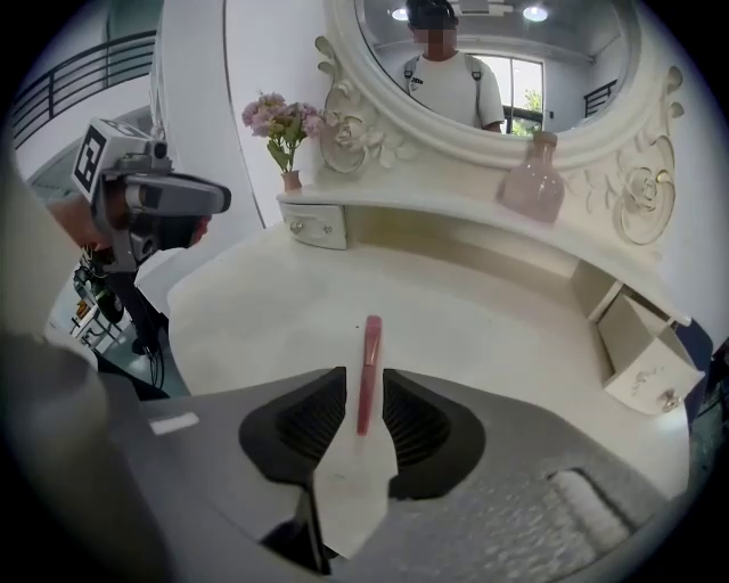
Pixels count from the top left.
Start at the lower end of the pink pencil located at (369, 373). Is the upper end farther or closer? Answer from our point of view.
Farther.
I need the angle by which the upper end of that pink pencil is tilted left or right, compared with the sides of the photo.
6° right.
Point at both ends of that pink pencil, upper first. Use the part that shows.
(375, 315) and (361, 435)
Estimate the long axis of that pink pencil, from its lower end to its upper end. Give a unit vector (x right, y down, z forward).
[0.12, -0.69, 0.72]
